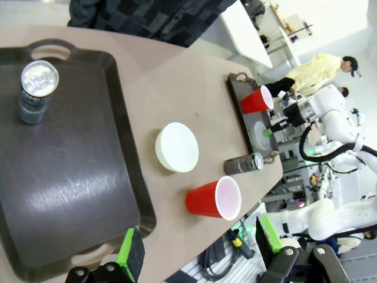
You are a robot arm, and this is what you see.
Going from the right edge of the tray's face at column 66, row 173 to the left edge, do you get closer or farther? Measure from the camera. closer
